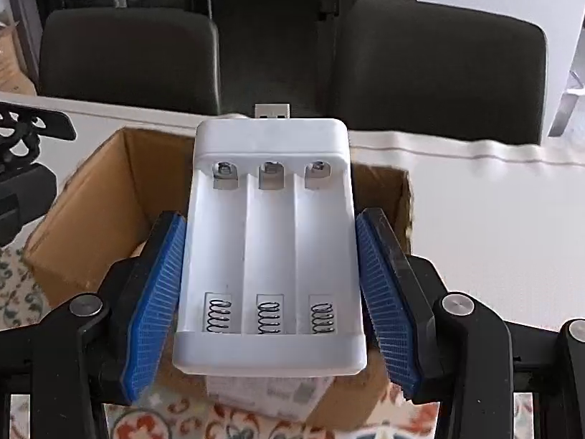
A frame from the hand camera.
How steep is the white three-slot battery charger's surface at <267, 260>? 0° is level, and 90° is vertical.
18°
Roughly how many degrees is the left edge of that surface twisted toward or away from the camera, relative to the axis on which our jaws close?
Away from the camera by 3°
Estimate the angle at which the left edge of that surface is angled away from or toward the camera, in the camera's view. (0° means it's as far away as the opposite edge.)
Away from the camera by 3°
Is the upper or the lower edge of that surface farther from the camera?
The upper edge
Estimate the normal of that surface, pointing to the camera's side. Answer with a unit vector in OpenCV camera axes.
x=-0.01, y=-0.42, z=-0.91
